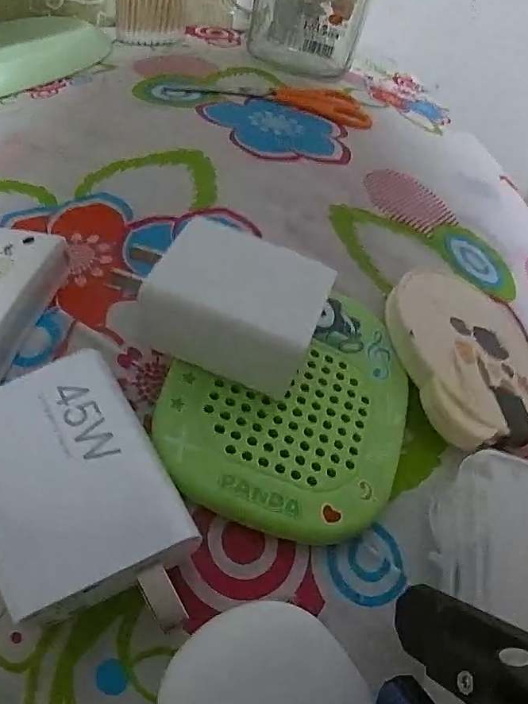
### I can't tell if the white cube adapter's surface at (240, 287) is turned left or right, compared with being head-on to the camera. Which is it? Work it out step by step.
Normal (right, down, forward): [0.22, -0.57, -0.79]
Result: right

